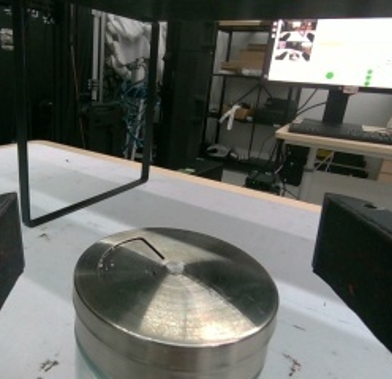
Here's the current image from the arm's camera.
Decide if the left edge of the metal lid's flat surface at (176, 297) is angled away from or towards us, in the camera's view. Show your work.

Normal (right, down, forward): [0.12, -0.94, -0.33]
Result: towards

